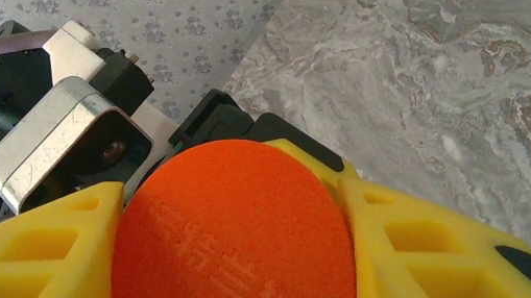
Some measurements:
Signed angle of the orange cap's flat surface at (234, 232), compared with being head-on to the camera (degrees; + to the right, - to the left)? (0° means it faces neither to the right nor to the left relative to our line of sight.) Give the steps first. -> Normal (right, down, forward): (-0.03, -0.33, -0.94)
Result: -6
